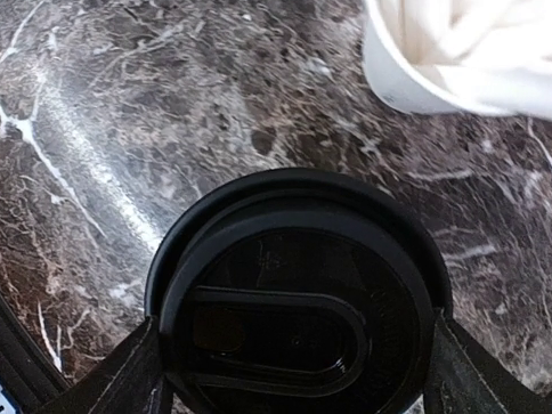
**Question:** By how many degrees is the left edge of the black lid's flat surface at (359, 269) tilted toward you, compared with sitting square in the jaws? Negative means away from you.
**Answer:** -1

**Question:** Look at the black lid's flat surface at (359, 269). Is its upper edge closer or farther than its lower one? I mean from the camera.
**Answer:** closer

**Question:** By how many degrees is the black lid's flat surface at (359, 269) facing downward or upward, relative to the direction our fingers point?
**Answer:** 30 degrees upward

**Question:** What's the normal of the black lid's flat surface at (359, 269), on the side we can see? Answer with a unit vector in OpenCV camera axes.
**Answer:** [-0.08, 0.09, -0.99]

